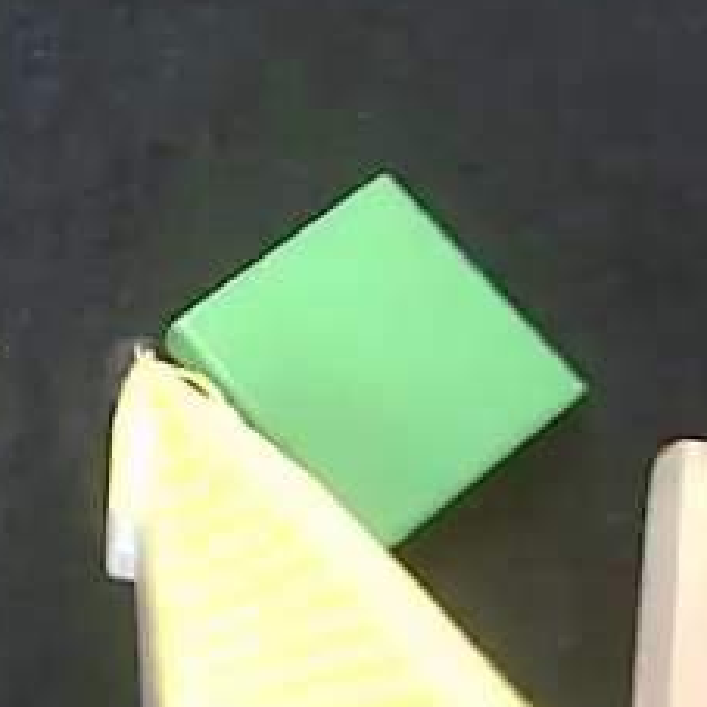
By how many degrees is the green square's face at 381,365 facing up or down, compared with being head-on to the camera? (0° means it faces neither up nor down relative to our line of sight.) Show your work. Normal (right, down, forward): (0.25, -0.29, -0.92)
Result: 17° up
